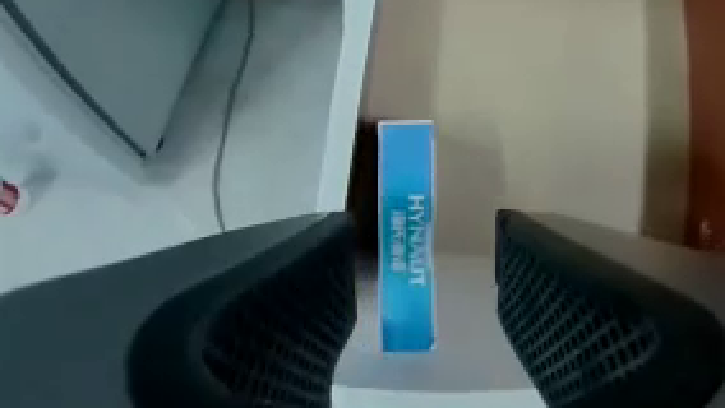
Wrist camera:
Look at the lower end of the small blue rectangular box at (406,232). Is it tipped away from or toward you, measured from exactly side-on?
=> away
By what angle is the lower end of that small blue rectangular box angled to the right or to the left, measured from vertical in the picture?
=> left by 1°
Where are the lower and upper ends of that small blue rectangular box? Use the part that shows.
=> (405,353) and (409,121)
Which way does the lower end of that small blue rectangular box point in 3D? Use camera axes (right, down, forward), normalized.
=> x=-0.03, y=0.99, z=0.15
